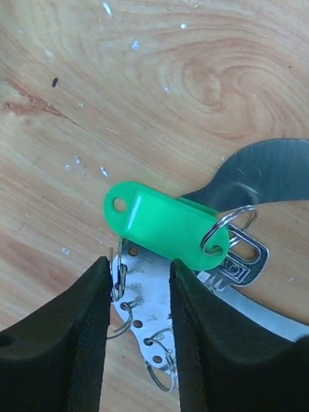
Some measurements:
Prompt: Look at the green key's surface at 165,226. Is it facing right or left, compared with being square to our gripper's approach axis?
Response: left

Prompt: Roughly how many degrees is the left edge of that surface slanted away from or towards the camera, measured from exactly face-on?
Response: 14° away

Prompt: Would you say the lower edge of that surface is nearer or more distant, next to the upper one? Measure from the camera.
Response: more distant

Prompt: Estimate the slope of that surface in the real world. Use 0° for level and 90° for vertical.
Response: 6°

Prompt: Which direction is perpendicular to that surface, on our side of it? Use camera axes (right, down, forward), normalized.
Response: [-0.25, 0.28, -0.93]

